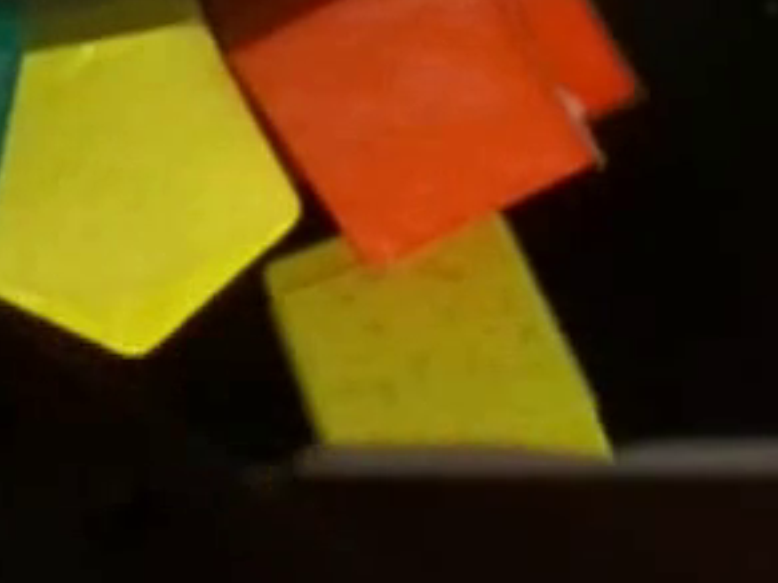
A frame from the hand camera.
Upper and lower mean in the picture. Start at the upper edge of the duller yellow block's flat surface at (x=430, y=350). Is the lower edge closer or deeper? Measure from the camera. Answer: Closer.
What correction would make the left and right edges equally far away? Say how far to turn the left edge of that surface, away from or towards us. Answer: Turn it 1° away from us.
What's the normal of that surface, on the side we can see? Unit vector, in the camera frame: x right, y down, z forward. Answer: x=0.01, y=-0.24, z=-0.97
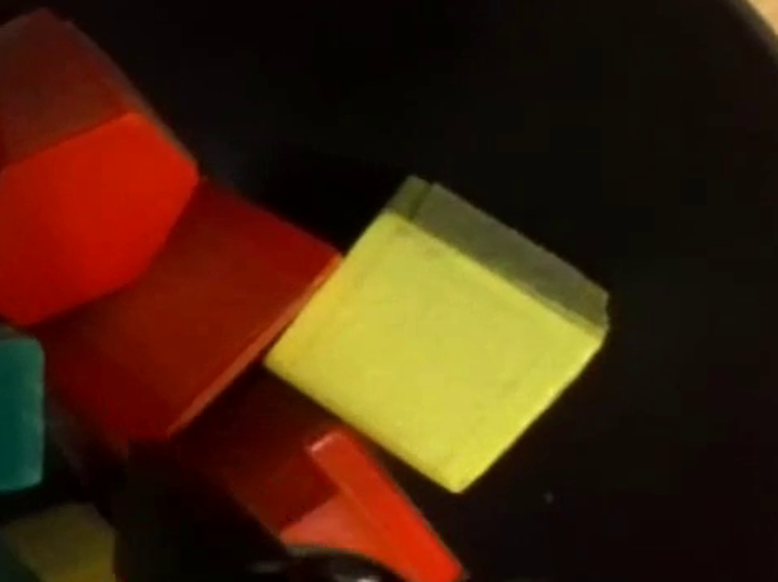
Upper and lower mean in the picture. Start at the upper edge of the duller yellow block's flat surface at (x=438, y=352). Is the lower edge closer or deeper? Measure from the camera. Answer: Deeper.
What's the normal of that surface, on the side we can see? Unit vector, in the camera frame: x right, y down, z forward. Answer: x=0.05, y=0.13, z=-0.99
